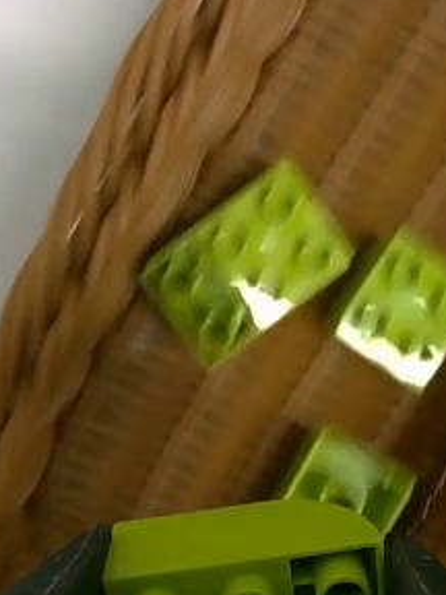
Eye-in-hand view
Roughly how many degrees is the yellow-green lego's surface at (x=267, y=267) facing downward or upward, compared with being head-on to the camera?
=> 5° upward
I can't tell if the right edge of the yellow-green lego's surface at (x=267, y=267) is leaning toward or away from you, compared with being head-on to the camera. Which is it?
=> away from me
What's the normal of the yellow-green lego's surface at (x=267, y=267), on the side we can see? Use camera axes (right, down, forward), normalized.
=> (0.18, -0.05, -0.98)
